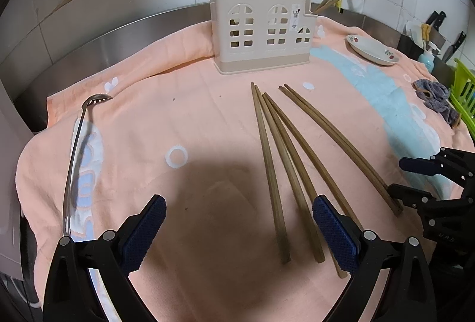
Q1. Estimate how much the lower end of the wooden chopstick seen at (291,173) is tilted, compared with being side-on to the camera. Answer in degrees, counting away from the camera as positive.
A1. -33

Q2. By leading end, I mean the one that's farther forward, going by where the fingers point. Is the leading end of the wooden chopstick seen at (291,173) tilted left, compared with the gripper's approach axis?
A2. yep

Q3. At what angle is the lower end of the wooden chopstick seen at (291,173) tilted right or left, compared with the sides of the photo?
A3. 20 deg right

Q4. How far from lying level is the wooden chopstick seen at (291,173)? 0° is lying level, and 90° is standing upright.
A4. 0 deg

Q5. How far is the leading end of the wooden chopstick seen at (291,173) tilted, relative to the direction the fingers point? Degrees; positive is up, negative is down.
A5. 36

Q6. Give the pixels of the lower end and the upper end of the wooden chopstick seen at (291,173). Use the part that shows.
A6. (320,262) and (254,85)

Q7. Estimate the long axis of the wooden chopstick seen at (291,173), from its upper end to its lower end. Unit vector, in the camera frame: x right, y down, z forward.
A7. [0.17, 0.82, -0.54]

